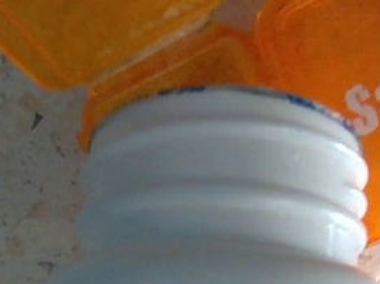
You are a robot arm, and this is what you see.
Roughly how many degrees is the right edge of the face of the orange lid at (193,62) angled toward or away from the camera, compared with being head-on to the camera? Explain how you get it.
Normal (right, down, forward): x=0.00, y=-0.06, z=-1.00
Result: 0 deg
